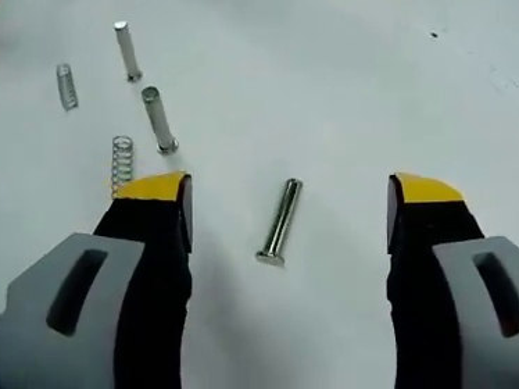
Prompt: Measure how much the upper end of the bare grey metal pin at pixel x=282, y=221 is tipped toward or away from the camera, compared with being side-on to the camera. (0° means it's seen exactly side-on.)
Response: 18° away

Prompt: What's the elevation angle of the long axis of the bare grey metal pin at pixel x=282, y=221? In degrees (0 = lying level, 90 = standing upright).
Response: 3°

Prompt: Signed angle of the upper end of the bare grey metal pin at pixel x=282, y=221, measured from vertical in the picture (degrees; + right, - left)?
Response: 18

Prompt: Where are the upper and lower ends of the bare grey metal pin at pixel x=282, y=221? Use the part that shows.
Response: x=295, y=179 and x=268, y=263

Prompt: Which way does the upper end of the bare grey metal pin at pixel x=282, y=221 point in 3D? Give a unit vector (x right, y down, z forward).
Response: x=0.32, y=-0.87, z=0.36

